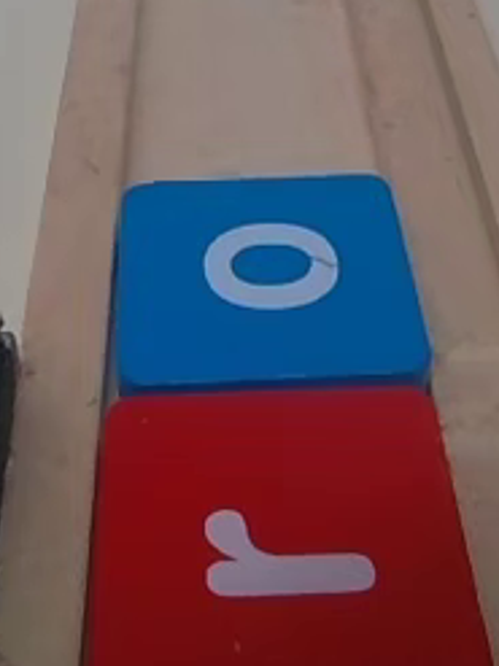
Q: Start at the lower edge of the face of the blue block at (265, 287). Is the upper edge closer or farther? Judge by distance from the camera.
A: Farther.
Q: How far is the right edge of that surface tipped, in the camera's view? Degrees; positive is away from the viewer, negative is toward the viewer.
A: 0
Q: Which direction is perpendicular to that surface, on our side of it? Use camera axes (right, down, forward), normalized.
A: (-0.01, -0.69, -0.73)
